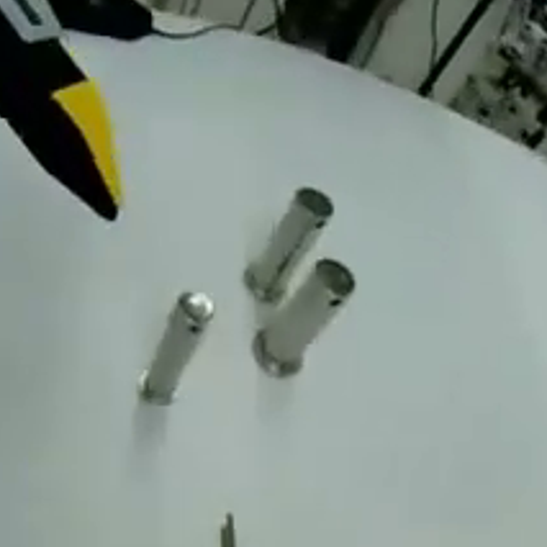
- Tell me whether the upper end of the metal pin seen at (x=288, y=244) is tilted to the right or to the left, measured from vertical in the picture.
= Right.
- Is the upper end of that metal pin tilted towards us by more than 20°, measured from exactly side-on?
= Yes.
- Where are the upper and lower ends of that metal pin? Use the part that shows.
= (x=322, y=192) and (x=254, y=296)
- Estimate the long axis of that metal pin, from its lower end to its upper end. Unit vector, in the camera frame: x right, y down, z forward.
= [0.41, -0.61, -0.68]
